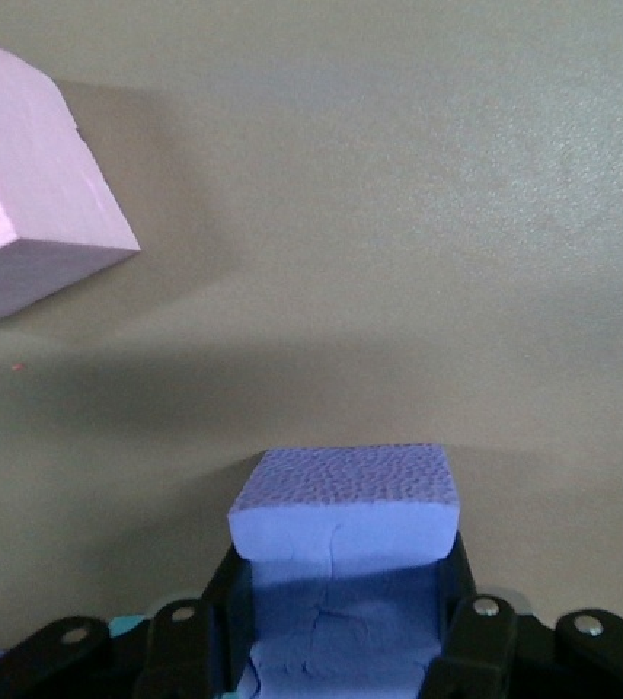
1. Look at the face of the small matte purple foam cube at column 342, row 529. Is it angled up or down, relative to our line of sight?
Down.
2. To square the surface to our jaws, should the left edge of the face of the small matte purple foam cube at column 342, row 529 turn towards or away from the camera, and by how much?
0 degrees.
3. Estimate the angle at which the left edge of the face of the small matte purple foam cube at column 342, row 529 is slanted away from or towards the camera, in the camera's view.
Away from the camera by 3 degrees.
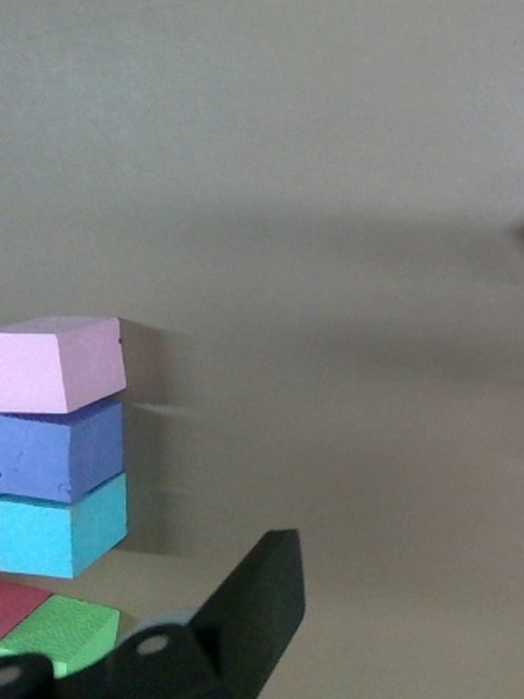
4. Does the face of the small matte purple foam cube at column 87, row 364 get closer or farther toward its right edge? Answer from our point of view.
Farther.
